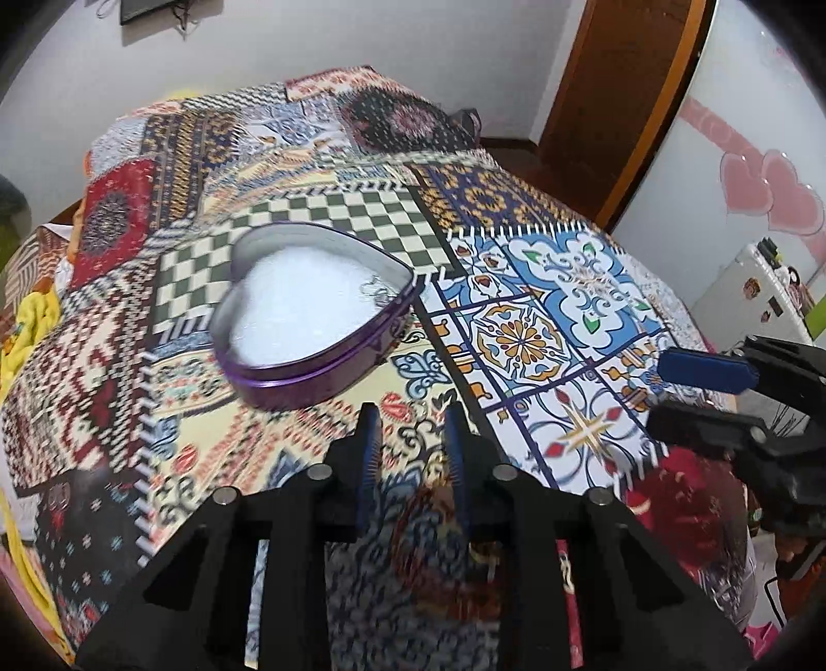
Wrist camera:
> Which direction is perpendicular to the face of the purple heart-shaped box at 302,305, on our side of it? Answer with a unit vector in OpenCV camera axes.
[0.11, -0.62, -0.78]
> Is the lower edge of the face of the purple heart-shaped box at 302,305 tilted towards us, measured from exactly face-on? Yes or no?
yes
